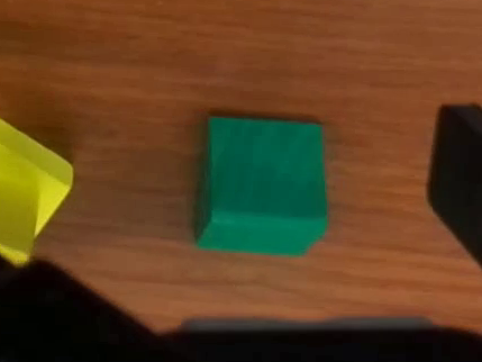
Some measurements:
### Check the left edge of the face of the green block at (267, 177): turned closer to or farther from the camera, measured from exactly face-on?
Closer.

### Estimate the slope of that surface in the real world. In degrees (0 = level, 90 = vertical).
50°.

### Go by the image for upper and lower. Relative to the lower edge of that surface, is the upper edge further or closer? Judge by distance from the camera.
Further.

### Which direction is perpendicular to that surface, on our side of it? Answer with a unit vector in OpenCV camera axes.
[0.15, -0.44, -0.89]

